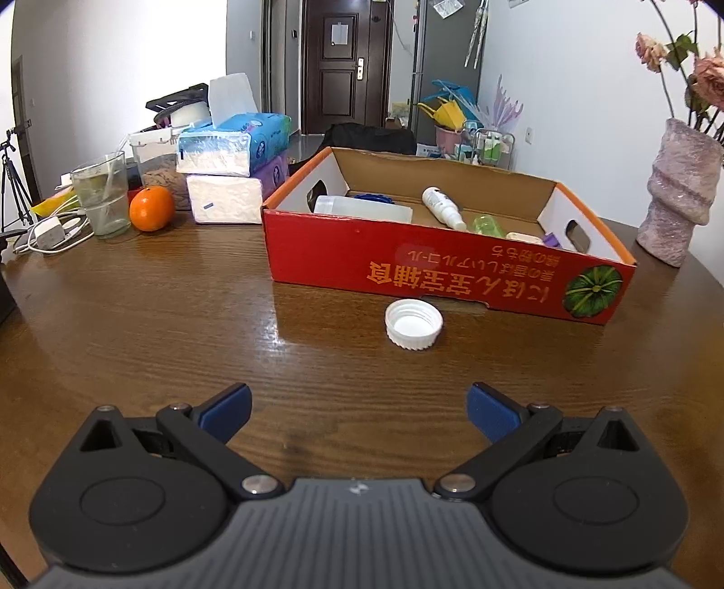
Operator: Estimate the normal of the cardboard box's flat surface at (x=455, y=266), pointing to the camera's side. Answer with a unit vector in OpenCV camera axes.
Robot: x=-0.15, y=0.64, z=-0.75
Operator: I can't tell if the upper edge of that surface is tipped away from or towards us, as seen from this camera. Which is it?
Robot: Towards us
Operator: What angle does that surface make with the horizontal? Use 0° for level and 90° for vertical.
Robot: 87 degrees
